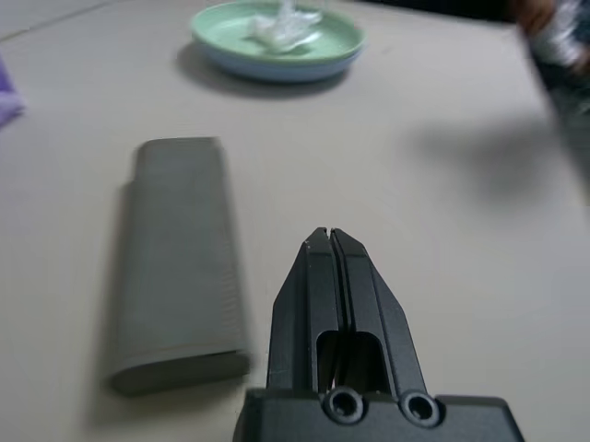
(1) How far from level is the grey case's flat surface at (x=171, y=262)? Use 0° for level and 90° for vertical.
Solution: 5 degrees
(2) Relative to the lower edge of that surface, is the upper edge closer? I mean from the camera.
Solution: No
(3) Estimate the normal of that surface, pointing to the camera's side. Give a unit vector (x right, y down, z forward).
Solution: (0.18, -0.70, -0.70)
